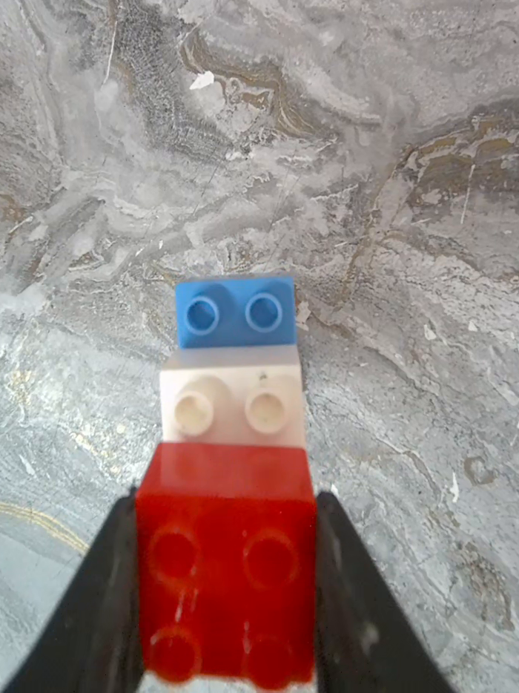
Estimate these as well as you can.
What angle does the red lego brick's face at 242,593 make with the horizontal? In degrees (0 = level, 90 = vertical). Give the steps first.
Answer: Normal (right, down, forward): (0.04, 0.09, -0.99)
Up: (-0.06, 0.20, -0.98)
Result: 8°
